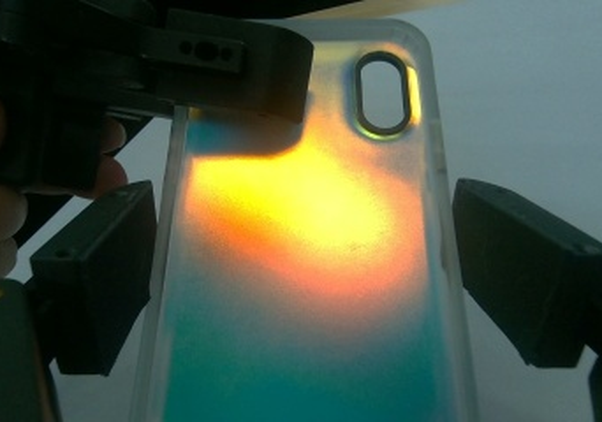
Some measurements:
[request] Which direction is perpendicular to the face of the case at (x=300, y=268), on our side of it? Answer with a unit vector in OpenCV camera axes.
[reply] x=0.01, y=-0.37, z=-0.93
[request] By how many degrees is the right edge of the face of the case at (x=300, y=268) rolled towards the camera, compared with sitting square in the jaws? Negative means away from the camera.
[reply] 3
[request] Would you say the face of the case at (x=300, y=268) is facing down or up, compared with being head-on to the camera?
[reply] up
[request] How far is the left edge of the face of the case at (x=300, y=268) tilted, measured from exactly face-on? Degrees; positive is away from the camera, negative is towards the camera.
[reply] -1
